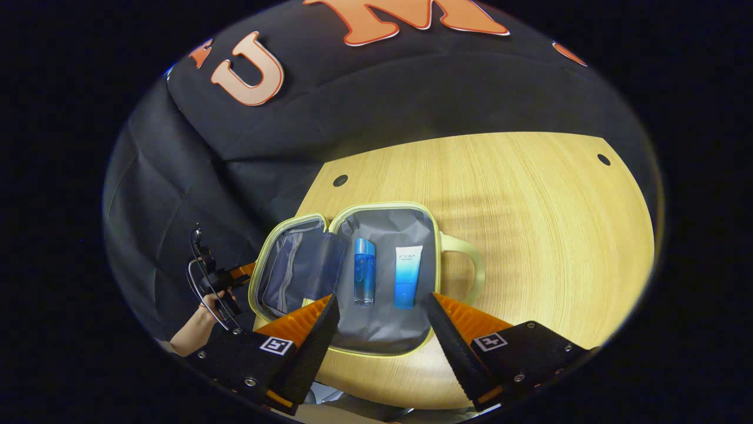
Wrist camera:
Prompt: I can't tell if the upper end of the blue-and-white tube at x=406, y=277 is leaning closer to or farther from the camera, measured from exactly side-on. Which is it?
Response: Farther

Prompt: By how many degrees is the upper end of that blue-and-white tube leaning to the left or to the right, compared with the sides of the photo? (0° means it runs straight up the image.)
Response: 4° right

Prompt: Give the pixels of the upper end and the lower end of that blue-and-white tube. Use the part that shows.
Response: x=408, y=245 and x=404, y=309

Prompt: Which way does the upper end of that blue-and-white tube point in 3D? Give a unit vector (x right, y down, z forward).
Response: [0.11, -0.83, 0.54]

